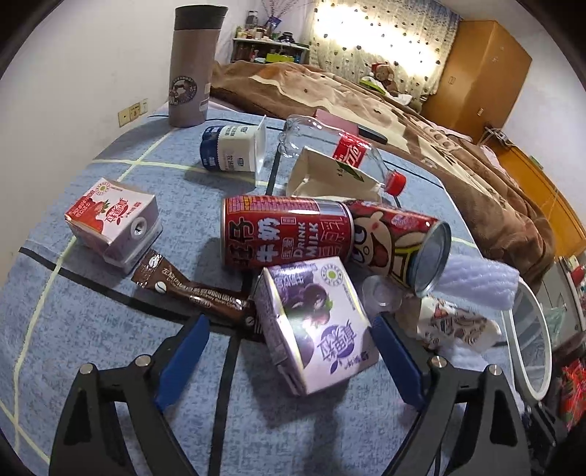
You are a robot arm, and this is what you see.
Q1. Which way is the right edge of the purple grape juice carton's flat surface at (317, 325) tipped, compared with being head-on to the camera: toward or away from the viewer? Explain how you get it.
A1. Normal (right, down, forward): x=0.25, y=-0.57, z=-0.78
Result: Away.

